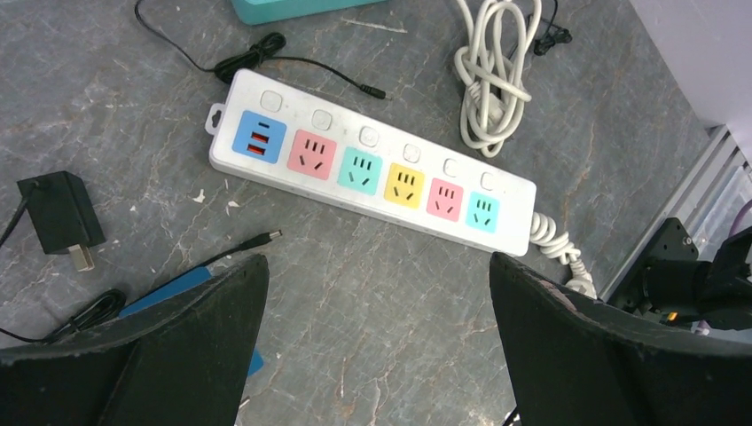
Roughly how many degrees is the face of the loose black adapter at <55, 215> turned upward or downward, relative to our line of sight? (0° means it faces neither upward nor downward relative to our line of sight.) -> up by 4 deg
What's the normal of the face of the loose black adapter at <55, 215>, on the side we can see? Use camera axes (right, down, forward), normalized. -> x=0.35, y=-0.08, z=-0.93
